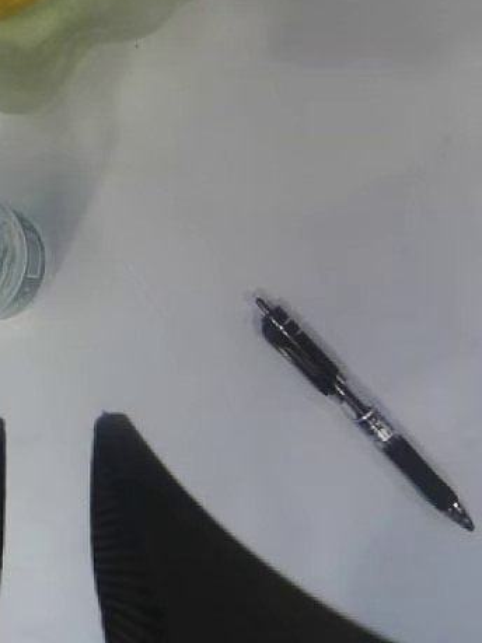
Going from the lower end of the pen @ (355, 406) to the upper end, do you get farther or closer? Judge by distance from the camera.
closer
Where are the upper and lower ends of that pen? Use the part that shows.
(254, 301) and (474, 529)
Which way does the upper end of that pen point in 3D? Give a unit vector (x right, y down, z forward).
(-0.67, -0.73, -0.12)
